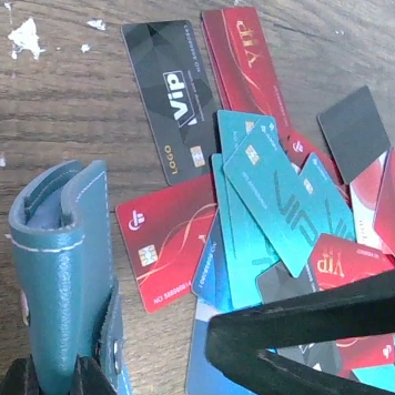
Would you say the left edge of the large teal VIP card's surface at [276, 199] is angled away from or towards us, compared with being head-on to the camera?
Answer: towards us
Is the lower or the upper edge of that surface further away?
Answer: the upper edge
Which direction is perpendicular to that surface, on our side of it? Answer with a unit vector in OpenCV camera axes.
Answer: [0.73, -0.17, -0.66]
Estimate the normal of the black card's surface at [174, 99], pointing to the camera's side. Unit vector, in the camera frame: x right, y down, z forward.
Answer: [0.74, -0.16, -0.65]
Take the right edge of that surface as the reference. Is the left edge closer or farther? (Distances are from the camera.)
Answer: closer
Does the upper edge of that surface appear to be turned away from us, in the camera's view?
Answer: yes
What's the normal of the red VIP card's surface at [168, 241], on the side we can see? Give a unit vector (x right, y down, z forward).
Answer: [0.74, -0.15, -0.65]
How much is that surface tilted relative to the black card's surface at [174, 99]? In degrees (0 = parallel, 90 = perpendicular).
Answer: 0°
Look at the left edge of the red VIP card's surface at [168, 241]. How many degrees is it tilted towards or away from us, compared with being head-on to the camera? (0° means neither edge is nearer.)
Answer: 45° towards us
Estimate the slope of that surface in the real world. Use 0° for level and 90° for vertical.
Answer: 1°
